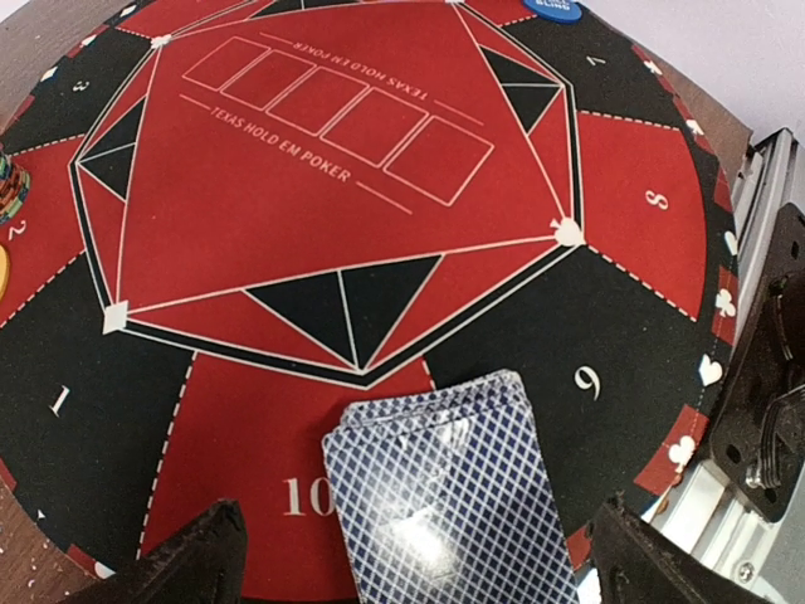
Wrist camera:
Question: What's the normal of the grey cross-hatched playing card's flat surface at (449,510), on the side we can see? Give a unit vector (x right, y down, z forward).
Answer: (0.05, -0.38, -0.92)

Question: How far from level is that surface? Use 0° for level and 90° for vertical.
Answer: 1°.

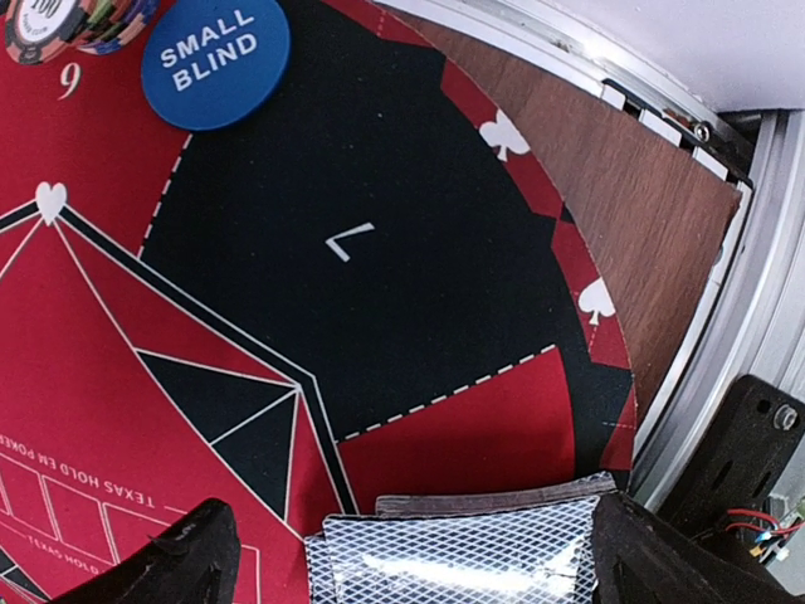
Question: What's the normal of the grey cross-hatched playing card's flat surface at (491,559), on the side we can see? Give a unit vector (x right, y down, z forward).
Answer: (0.04, -0.08, -1.00)

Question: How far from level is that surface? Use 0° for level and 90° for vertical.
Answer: 17°.

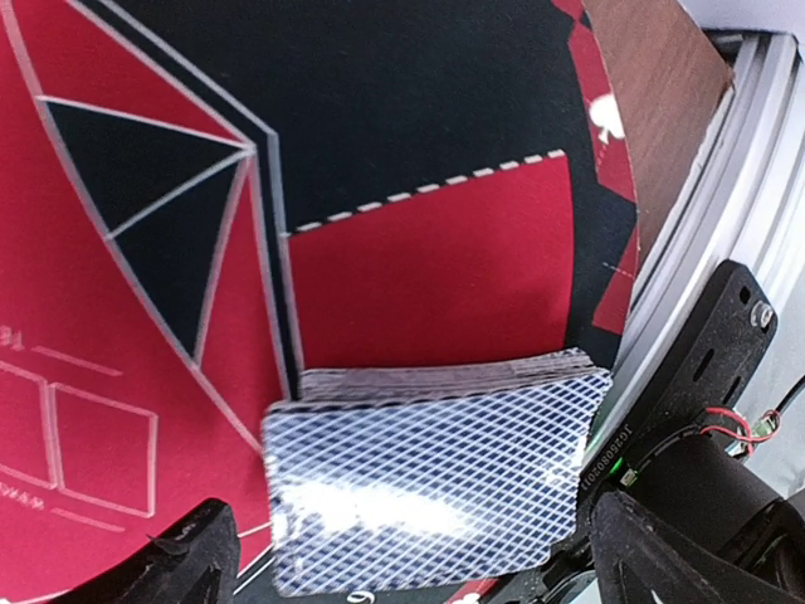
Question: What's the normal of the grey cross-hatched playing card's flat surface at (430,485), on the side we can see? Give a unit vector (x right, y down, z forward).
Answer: (0.19, 0.08, -0.98)

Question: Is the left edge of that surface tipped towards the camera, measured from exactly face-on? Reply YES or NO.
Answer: YES

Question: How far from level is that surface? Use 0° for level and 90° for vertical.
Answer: 15°.

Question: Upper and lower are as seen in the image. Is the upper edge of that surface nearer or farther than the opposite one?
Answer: Nearer.

